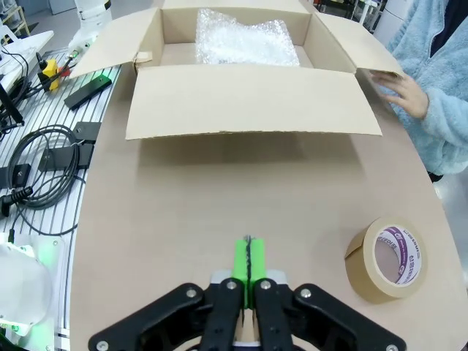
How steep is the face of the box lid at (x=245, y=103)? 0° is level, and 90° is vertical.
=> 6°.
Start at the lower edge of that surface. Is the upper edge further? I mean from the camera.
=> Yes.
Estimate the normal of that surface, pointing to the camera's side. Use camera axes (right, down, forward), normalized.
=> x=0.07, y=-0.45, z=-0.89
